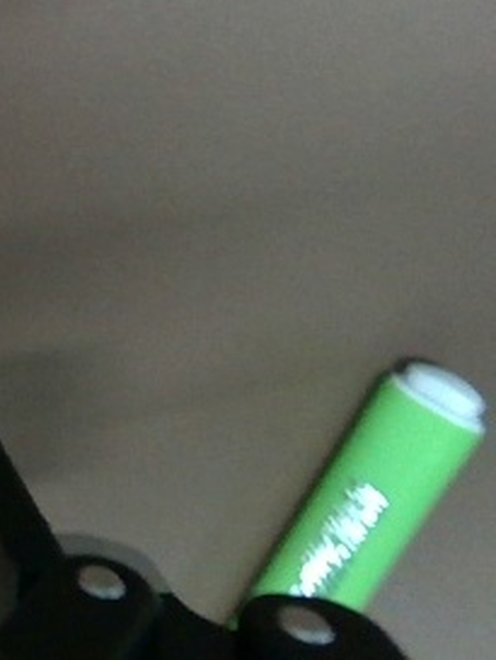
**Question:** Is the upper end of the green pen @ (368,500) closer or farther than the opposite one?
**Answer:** closer

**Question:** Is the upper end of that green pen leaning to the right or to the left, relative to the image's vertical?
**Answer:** right

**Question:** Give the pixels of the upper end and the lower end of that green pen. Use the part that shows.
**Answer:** (456,375) and (280,624)

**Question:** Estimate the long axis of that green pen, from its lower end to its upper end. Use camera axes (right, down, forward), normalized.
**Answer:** x=0.50, y=-0.84, z=-0.22

